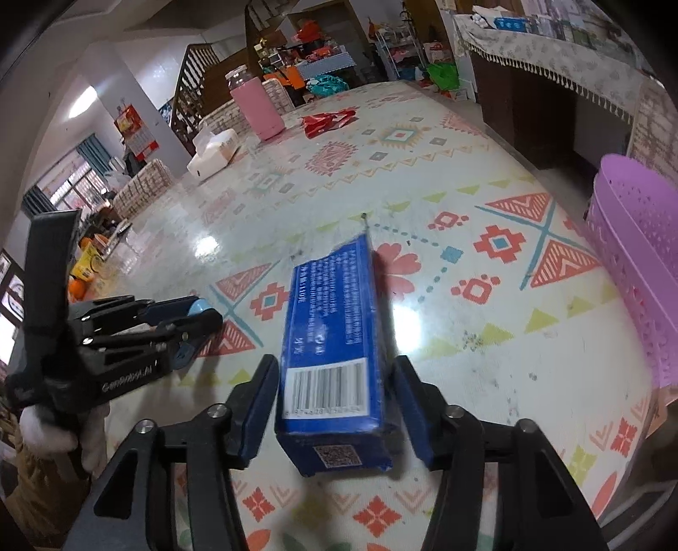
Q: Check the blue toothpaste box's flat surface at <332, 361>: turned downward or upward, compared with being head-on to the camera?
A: up
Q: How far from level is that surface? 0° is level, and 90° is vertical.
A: 4 degrees
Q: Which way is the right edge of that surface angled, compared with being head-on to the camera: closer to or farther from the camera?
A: closer
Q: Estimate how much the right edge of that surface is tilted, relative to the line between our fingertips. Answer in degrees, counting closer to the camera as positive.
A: 19
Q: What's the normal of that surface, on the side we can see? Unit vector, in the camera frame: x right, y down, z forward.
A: (-0.31, -0.65, -0.70)
